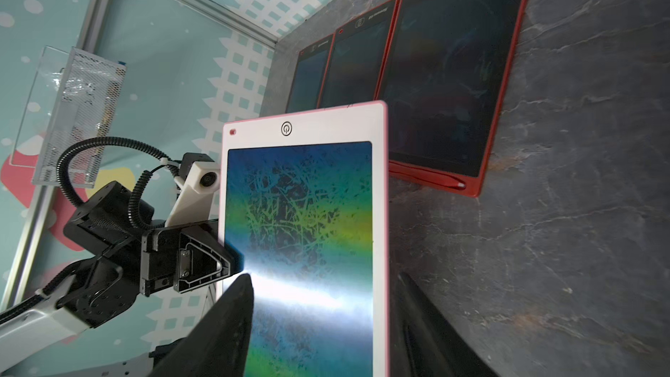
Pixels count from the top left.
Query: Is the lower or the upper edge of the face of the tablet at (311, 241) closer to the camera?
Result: The upper edge
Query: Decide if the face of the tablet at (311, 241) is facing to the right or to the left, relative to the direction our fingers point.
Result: To the left
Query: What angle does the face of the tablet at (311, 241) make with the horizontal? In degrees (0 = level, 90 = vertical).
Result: 27 deg
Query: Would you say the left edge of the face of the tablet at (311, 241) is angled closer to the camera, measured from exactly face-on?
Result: No
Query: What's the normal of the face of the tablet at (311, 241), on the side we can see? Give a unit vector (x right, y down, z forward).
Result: (-0.49, 0.11, -0.87)
